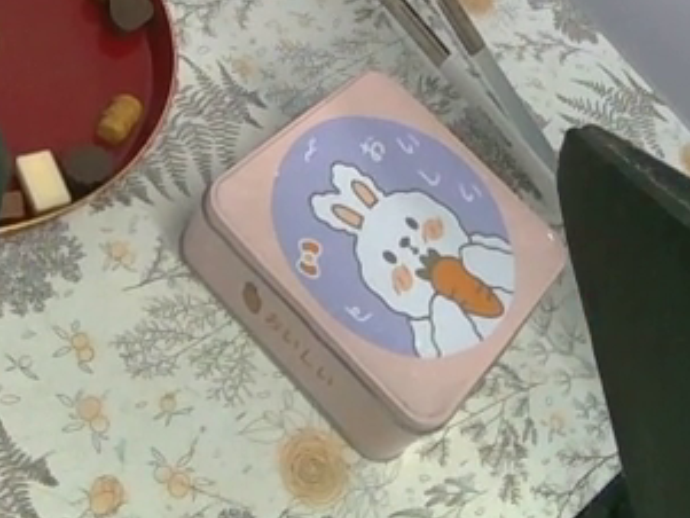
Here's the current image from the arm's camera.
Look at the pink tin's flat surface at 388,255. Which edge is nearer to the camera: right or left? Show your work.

Normal (right, down, forward): [0.40, -0.45, -0.80]
Result: Left

